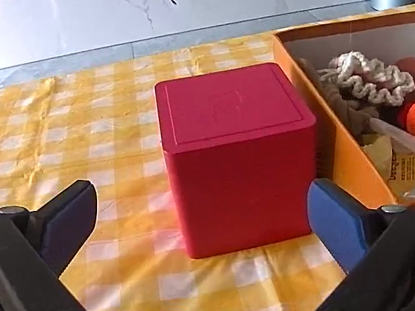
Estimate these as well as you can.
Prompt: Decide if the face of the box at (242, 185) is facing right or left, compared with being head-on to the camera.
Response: right

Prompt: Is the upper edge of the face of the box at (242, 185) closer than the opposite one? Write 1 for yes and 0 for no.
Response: 1

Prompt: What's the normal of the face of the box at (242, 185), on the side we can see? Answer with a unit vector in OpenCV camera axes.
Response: [0.15, 0.55, -0.82]

